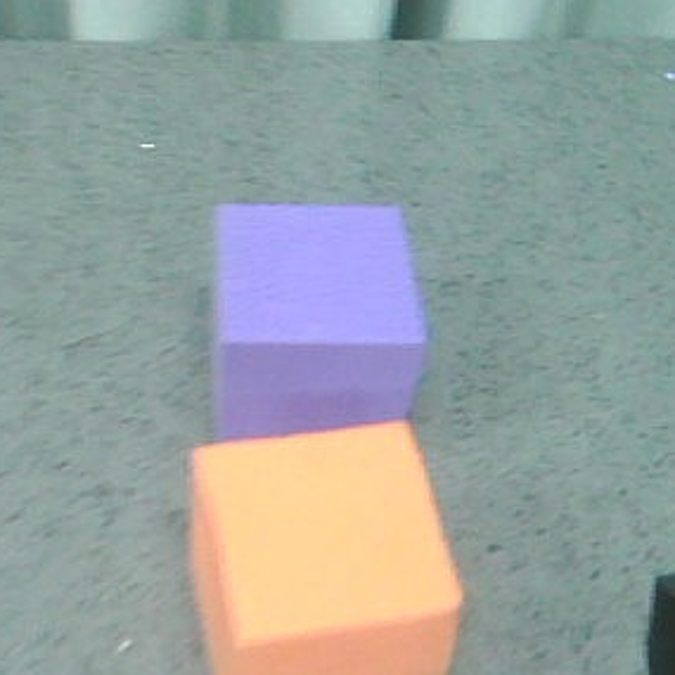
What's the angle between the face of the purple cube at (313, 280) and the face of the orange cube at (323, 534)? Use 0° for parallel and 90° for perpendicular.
1 deg

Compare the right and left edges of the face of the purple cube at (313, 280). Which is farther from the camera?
right

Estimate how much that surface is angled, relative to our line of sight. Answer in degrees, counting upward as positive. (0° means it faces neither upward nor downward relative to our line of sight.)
44

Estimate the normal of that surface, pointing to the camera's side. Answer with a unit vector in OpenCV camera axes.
[0.12, -0.66, -0.74]

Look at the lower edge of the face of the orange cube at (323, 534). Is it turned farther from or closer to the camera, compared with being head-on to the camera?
closer

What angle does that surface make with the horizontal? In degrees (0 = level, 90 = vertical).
0 deg

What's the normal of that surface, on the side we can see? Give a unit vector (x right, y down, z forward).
[0.11, -0.67, -0.74]

